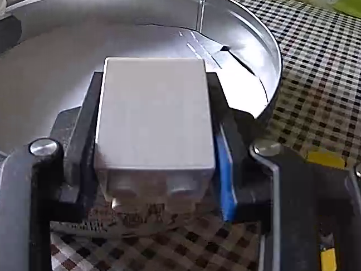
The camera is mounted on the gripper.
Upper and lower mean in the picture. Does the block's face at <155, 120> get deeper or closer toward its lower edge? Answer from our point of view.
Closer
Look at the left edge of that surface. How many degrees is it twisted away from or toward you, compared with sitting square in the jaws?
Away by 2 degrees
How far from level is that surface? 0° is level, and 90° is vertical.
15 degrees
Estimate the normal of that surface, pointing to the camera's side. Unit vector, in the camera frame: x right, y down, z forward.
[0.03, -0.48, -0.87]
